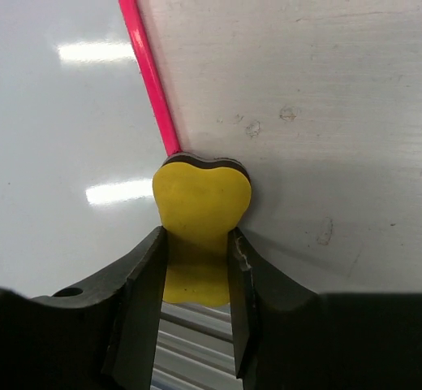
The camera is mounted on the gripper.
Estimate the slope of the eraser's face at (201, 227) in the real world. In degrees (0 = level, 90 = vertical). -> 23°
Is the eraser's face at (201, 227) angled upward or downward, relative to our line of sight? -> down
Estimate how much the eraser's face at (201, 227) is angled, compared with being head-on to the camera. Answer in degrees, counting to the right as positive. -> -5
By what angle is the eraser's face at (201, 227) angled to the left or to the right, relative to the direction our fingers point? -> 3° left
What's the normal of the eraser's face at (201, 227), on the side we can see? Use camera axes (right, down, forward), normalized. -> (-0.05, 0.43, -0.90)
